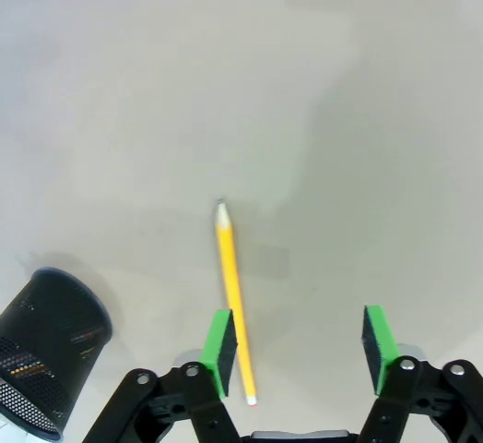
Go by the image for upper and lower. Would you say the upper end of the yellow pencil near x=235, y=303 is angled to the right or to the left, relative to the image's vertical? left
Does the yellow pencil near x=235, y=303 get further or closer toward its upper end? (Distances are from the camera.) closer
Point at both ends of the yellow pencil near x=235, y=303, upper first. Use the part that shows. x=221, y=200 and x=253, y=404
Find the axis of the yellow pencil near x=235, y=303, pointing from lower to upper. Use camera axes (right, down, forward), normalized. [-0.09, -0.90, -0.43]
